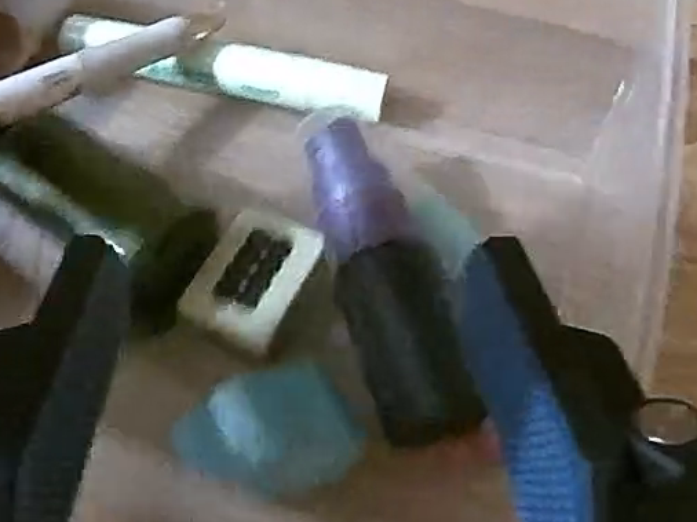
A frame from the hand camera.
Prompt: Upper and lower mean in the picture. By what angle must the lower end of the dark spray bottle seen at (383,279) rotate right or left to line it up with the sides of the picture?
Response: Turn it left by 19°

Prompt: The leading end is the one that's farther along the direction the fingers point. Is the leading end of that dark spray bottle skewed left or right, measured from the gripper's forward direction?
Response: Left

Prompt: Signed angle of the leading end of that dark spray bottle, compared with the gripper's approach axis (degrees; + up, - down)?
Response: 26

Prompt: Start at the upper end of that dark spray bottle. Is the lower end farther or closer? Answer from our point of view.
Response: Closer

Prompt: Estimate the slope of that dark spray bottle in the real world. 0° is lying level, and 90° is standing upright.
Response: 2°

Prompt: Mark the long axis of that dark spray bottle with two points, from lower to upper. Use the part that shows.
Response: (438,443) and (328,115)

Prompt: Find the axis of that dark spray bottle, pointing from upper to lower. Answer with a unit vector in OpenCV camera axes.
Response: x=0.25, y=0.80, z=-0.54

